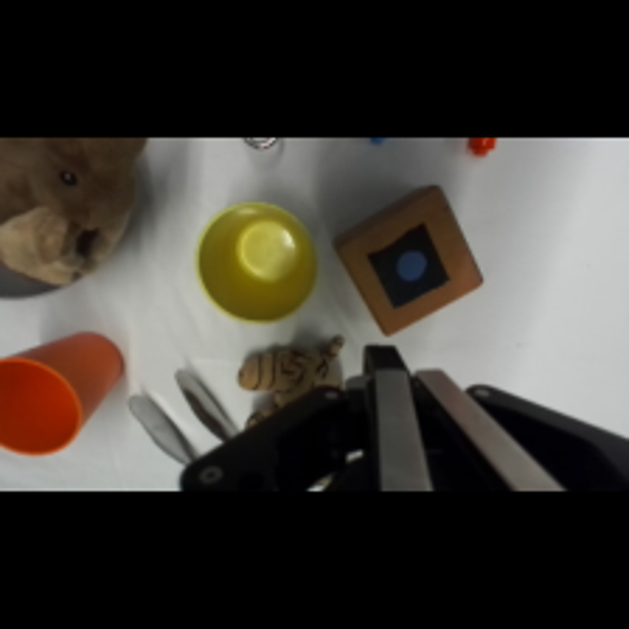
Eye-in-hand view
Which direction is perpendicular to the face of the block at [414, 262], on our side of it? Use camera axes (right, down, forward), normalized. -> x=0.01, y=0.29, z=-0.96
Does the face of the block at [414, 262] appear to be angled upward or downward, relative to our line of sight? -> down
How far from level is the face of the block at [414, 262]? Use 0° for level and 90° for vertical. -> 1°
